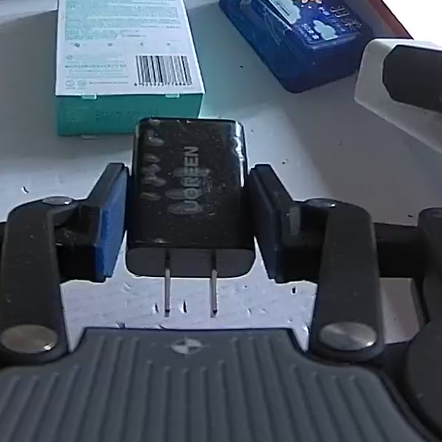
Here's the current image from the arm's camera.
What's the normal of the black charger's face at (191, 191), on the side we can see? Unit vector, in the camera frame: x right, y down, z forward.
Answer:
x=0.06, y=-0.49, z=-0.87
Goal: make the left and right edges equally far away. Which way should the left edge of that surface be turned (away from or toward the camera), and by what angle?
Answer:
Turn it away from the camera by 1 deg.
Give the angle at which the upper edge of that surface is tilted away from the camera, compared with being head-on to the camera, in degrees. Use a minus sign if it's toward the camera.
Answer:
32
